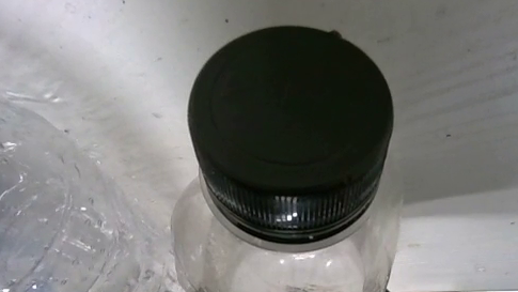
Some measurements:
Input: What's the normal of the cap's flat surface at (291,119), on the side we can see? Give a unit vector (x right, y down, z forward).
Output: [-0.12, -0.49, -0.86]
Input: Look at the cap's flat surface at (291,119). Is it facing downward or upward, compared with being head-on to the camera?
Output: Up
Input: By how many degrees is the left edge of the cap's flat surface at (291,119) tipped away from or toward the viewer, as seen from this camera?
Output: Away by 4 deg
